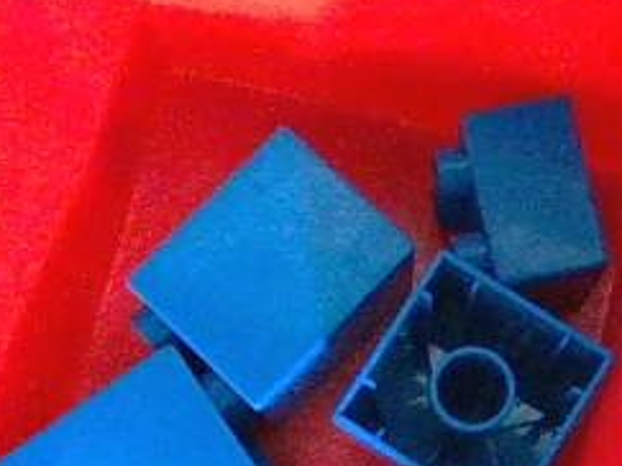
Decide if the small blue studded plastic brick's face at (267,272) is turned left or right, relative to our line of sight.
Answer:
left
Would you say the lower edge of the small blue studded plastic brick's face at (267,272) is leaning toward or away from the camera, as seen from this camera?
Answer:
toward the camera
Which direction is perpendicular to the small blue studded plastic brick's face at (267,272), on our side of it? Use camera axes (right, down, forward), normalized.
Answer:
[-0.10, -0.30, -0.95]
